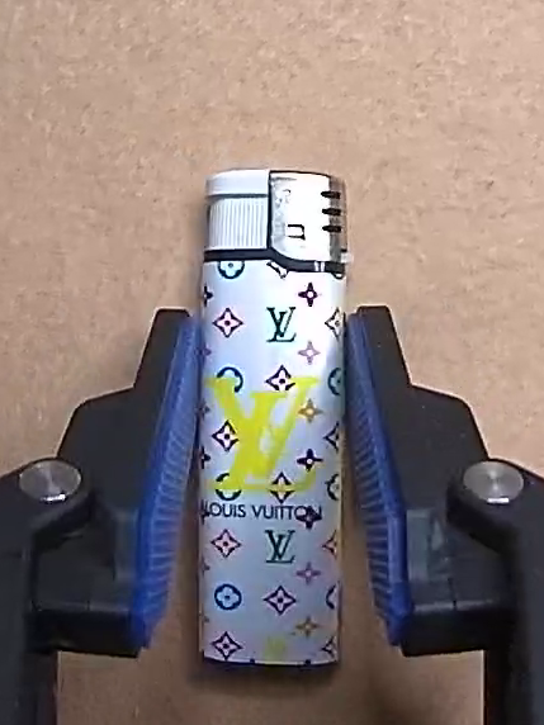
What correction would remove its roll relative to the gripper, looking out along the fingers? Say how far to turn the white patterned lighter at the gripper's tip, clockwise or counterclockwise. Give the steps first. Ends: upper (276, 169); lower (266, 669)
Axis, lower to upper (right, down, forward): x=0.02, y=-1.00, z=0.02
Fingers: x=-0.01, y=-0.53, z=0.85
Result: turn it CCW by 1°
